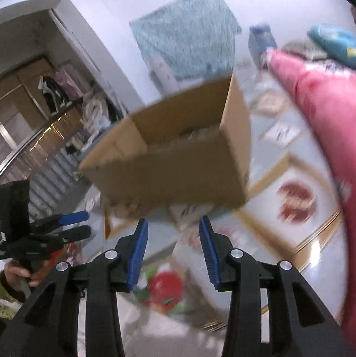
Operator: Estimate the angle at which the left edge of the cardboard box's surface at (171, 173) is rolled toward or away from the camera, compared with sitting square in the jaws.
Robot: 20 degrees away from the camera
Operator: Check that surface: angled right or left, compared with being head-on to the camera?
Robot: left
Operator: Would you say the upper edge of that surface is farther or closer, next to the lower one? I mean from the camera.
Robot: closer
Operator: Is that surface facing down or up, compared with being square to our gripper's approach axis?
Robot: down
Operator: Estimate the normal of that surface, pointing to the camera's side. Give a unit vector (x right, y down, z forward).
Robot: [-0.32, 0.75, -0.59]
